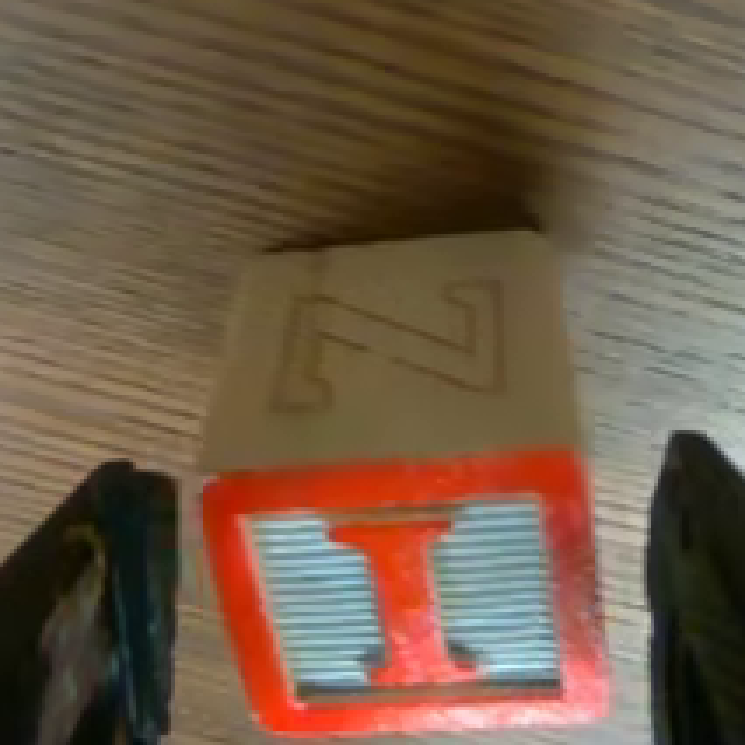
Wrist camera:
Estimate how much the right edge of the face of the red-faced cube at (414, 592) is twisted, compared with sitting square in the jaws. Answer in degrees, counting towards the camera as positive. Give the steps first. Normal (right, down, forward): (-0.06, 0.53, -0.84)
Line between the fingertips: (1.00, 0.01, 0.00)
Result: 3
